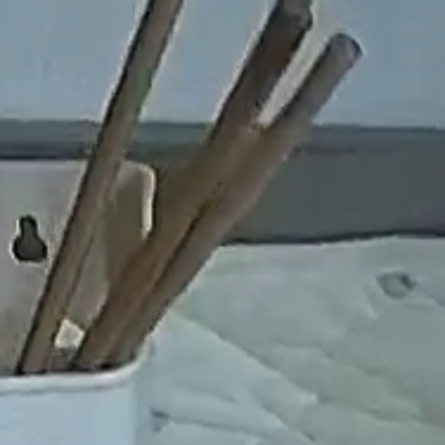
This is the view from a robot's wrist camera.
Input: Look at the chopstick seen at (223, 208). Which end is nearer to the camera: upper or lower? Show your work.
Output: Ends: lower (90, 375); upper (353, 40)
Axis, upper to lower (right, down, forward): [-0.47, 0.59, 0.65]
Result: upper
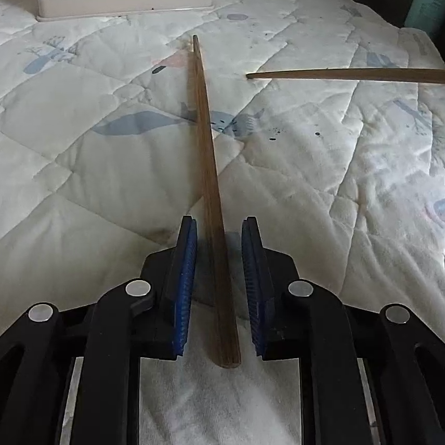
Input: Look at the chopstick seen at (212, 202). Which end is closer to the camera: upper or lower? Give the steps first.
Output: Ends: upper (194, 35); lower (232, 367)
Axis, lower to upper (right, down, forward): [-0.11, -0.85, 0.51]
Result: lower
